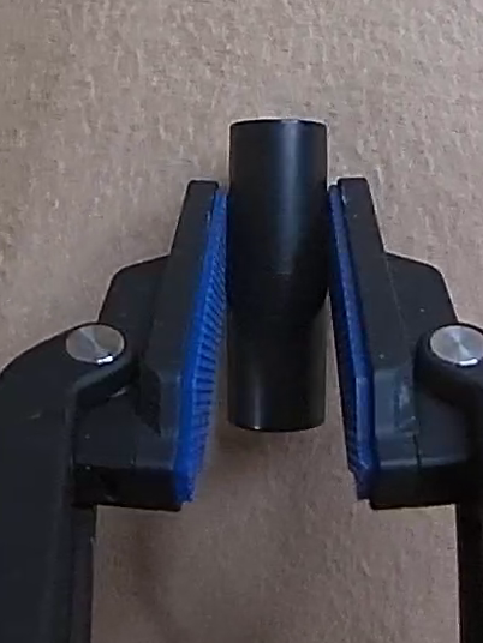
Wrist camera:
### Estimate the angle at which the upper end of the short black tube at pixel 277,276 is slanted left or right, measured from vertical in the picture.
1 degree right.

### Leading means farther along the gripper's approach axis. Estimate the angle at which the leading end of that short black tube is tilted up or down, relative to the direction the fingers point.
60 degrees up.

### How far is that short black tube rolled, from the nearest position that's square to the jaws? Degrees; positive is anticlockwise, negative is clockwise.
-1

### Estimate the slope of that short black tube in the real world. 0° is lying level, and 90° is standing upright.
5 degrees.

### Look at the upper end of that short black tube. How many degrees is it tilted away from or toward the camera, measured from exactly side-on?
6 degrees toward.

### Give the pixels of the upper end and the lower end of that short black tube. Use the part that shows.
280,119 and 273,433

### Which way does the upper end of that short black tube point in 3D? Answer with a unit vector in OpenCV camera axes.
[0.02, -0.99, -0.15]

